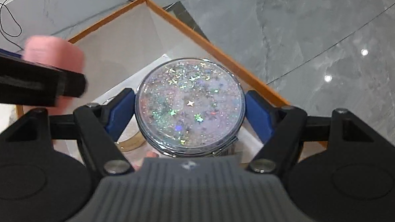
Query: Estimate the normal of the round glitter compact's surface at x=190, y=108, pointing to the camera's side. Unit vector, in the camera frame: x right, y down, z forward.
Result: x=0.00, y=-0.41, z=-0.91
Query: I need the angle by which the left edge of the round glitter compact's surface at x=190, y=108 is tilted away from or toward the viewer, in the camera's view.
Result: 1 degree away
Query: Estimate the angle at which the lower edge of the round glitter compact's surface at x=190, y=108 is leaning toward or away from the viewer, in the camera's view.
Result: 25 degrees toward
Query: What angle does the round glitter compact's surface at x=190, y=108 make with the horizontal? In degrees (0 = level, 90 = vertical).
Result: 12 degrees
